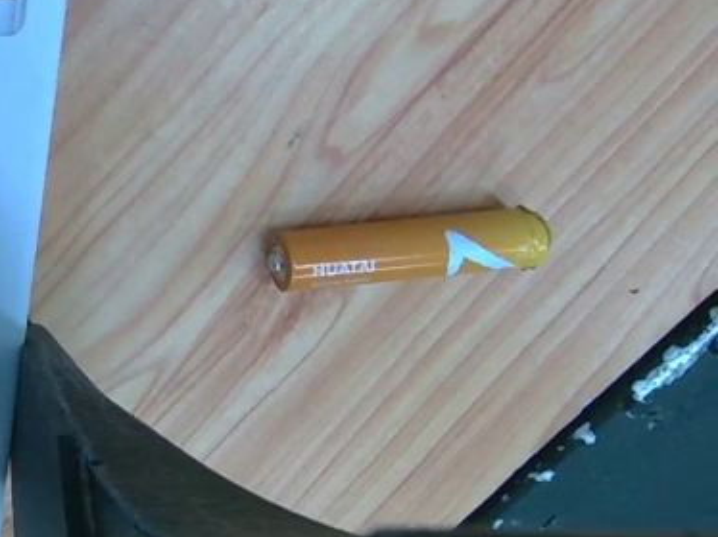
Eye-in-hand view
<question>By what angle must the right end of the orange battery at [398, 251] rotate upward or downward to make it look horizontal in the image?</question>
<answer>Turn it 6° down</answer>
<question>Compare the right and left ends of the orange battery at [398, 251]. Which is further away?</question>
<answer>Right</answer>
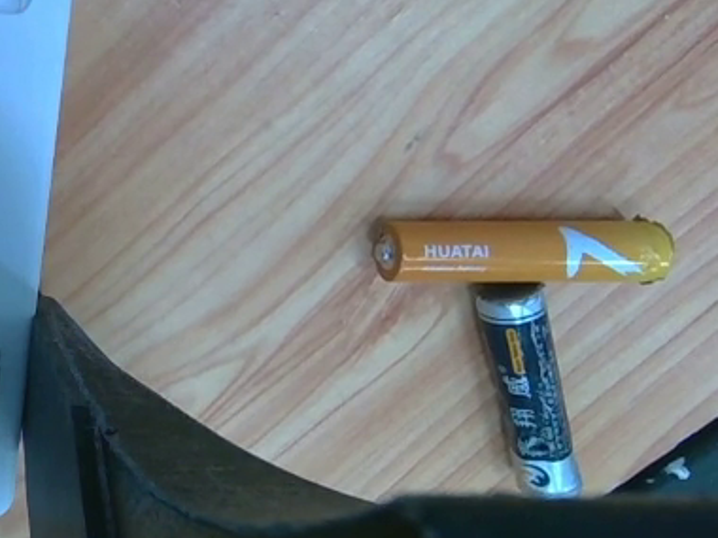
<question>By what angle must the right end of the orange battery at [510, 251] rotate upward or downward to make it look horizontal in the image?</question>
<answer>Turn it 1° up</answer>
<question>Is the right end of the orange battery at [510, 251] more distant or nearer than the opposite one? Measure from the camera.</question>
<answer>More distant</answer>
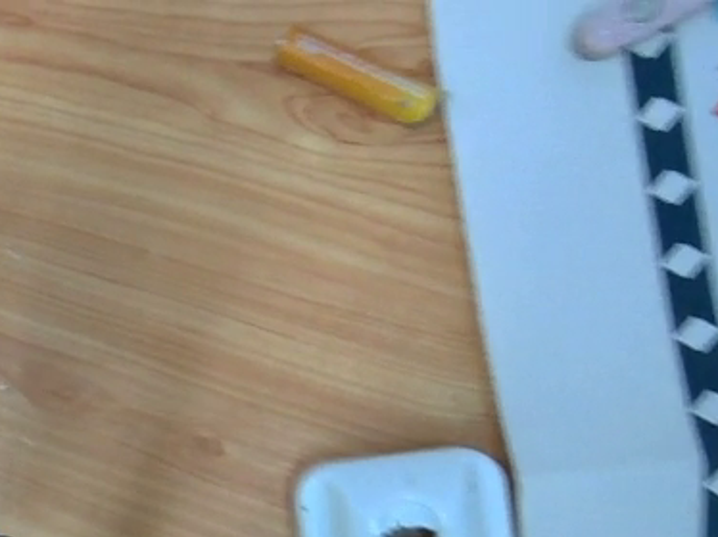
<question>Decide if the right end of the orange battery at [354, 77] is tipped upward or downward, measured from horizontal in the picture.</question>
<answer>Down</answer>
